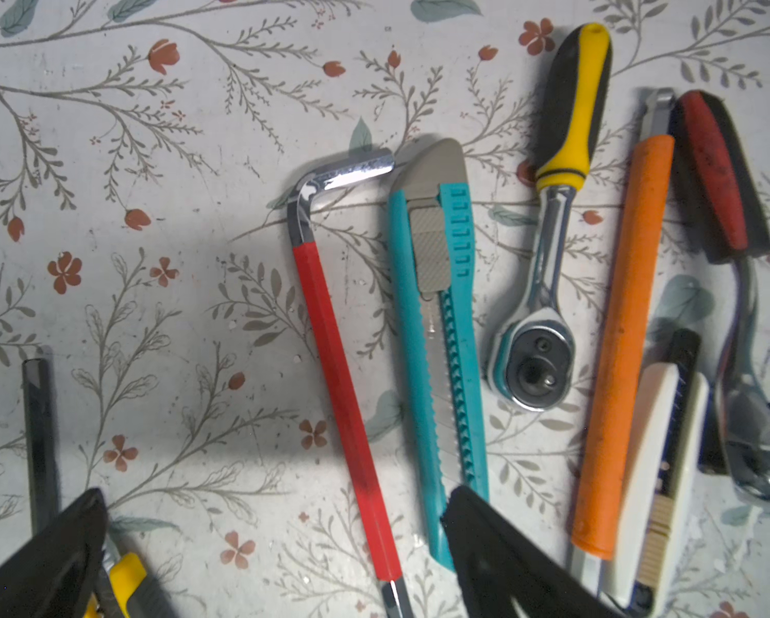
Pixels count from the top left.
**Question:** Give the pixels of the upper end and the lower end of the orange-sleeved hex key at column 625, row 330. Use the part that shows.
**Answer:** column 666, row 88 and column 587, row 553

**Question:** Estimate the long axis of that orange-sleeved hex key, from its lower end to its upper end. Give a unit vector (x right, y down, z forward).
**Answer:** (0.21, -0.97, 0.14)

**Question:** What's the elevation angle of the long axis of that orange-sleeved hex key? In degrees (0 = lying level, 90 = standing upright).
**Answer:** 0°

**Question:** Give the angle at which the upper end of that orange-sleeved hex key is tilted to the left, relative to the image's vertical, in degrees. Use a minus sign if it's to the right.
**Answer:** -10

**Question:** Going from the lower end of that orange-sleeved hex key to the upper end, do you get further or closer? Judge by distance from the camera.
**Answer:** Further

